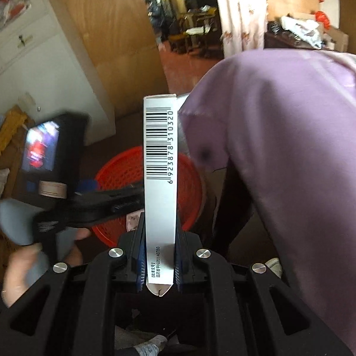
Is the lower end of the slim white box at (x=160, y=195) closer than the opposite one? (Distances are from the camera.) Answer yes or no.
No.
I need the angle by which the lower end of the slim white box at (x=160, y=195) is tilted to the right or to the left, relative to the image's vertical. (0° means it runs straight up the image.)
0 deg.
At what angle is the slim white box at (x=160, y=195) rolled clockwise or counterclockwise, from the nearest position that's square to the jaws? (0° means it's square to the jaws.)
0 deg.
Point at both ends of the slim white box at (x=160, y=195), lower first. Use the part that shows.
(x=160, y=295) and (x=160, y=94)
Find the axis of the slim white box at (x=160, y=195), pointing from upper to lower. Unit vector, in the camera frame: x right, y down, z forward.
x=-0.01, y=0.98, z=0.17
